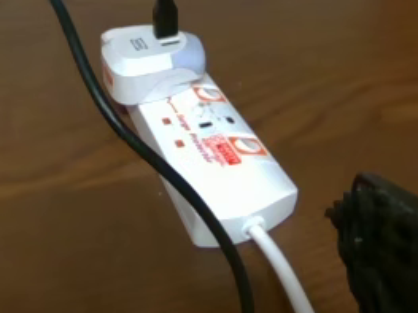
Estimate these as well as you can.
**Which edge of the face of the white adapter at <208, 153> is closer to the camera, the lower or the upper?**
Lower

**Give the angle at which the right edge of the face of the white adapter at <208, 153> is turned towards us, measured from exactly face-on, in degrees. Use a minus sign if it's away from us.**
-6

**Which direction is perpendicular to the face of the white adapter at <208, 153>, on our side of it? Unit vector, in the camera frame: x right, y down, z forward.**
(0.07, -0.73, -0.68)

